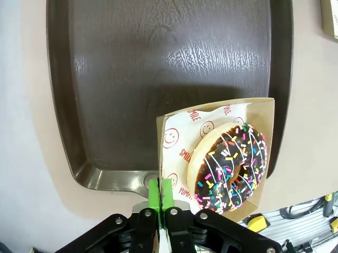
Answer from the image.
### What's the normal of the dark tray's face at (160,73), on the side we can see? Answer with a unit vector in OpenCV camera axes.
[0.03, 0.37, -0.93]

